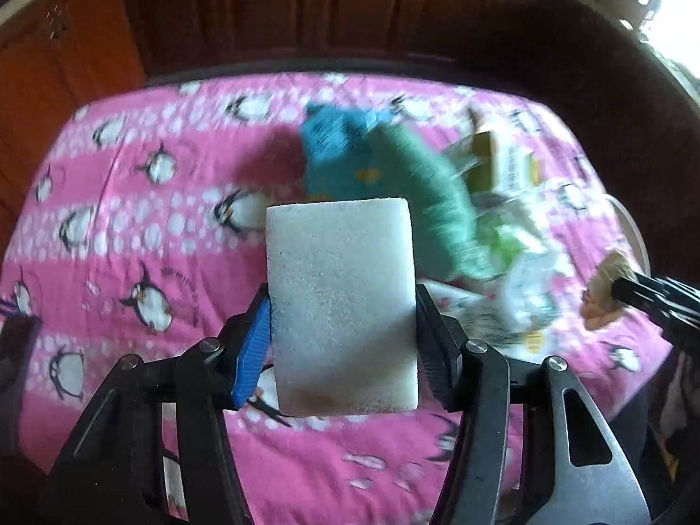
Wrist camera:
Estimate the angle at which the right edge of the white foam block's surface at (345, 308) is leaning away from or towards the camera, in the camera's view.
1° towards
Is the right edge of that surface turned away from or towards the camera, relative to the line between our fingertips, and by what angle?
2° towards
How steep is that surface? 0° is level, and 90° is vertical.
18°
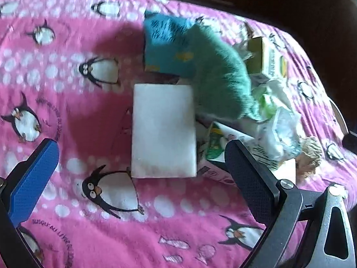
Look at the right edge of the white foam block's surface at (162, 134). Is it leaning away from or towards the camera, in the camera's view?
Away
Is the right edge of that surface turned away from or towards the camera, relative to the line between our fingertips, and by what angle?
2° away
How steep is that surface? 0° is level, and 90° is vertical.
13°
